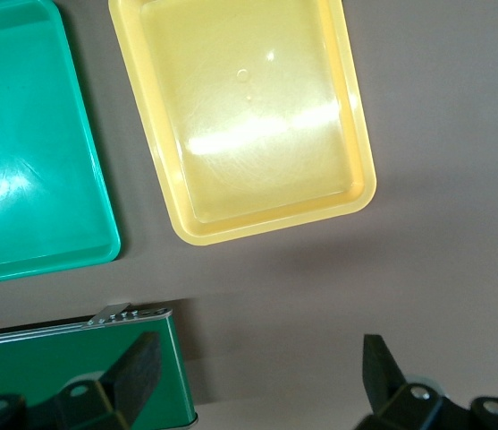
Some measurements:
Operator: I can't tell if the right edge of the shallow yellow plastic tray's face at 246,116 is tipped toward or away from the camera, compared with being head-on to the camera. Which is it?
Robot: toward
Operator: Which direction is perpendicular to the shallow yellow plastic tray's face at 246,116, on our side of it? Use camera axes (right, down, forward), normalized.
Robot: (-0.15, 0.17, -0.97)
